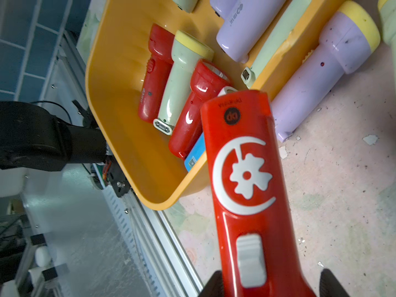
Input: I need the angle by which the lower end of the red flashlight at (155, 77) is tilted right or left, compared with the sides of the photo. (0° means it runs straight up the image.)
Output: 12 degrees left.
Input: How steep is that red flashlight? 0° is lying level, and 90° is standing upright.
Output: 7 degrees.
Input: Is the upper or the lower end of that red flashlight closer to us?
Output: The upper end.
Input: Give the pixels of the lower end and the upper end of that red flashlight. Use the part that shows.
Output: (146, 121) and (165, 29)
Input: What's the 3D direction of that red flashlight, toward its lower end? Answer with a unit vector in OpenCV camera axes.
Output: x=-0.31, y=0.83, z=0.46
